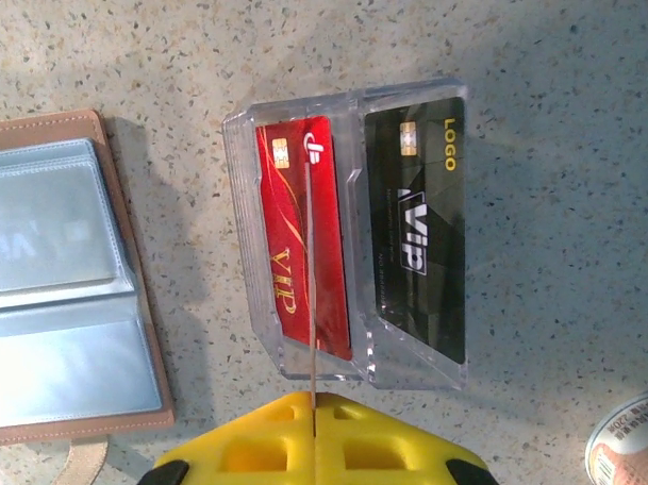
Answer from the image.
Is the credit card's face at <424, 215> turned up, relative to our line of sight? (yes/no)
No.
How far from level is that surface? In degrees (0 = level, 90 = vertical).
65 degrees.
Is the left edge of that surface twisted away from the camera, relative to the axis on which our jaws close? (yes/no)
Yes.
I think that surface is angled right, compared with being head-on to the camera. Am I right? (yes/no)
No.
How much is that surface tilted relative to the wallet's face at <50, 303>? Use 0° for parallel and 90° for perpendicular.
65 degrees.
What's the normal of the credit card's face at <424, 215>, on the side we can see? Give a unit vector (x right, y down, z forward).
x=-0.89, y=0.17, z=-0.43
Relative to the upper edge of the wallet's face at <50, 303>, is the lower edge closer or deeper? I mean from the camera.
Deeper.
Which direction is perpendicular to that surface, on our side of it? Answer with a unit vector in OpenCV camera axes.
x=0.04, y=0.26, z=-0.96
